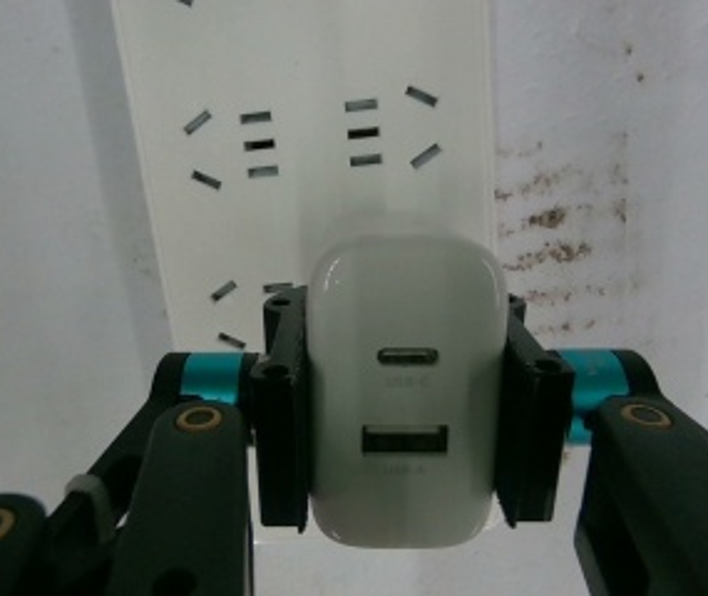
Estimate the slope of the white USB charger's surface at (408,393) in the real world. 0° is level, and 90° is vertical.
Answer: 3°
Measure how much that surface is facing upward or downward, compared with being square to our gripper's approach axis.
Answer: 5° up
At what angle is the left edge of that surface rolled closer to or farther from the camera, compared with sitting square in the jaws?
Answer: 1° farther
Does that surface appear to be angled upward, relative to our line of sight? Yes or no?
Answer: no
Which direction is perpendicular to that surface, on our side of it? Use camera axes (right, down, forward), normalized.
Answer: x=0.03, y=0.22, z=-0.97
